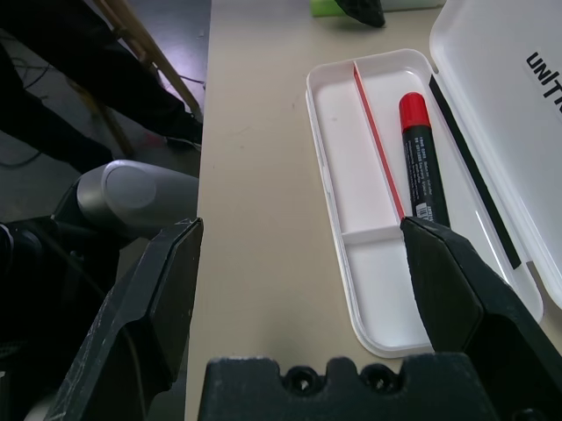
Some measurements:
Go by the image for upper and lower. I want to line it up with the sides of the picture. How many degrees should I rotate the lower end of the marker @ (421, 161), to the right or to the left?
turn it 10° left
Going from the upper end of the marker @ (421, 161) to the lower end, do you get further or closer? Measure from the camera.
closer
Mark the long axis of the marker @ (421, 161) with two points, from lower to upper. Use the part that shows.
(433, 228) and (409, 93)
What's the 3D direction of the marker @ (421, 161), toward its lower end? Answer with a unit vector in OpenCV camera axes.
(-0.05, 0.88, -0.47)
